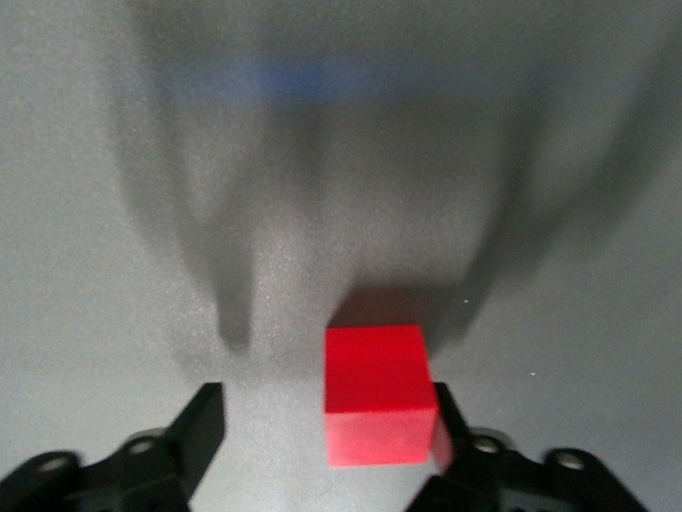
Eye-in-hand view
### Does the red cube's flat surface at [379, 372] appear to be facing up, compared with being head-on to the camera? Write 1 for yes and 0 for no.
1

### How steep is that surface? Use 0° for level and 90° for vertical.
87°

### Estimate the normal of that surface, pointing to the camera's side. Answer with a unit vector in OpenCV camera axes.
[-0.02, -0.83, -0.56]

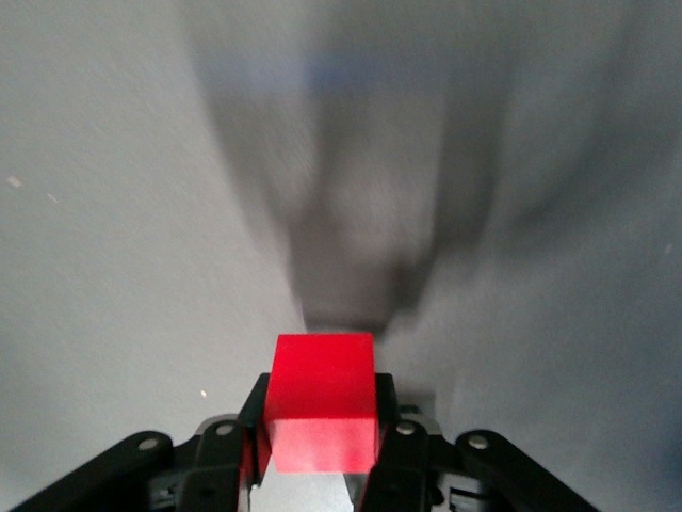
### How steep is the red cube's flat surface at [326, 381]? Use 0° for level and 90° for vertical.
86°

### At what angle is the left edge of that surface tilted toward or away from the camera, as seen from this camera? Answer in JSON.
{"direction": "away", "degrees": 3}

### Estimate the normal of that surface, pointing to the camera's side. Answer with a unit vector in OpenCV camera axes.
[-0.02, -0.75, -0.66]

